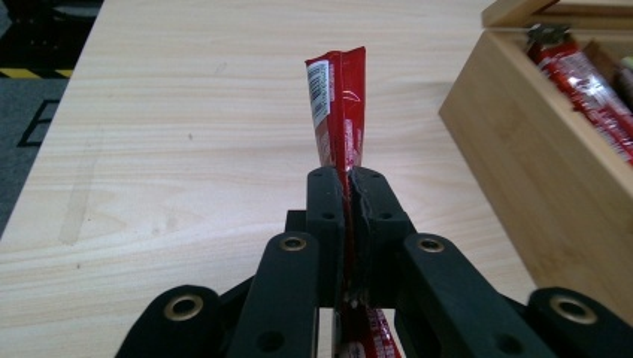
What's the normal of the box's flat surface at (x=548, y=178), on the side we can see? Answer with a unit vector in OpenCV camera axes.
(-0.98, 0.06, -0.21)
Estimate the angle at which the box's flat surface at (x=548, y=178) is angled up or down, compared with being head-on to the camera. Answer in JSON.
{"direction": "down", "degrees": 5}
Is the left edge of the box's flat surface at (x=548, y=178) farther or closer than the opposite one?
Farther
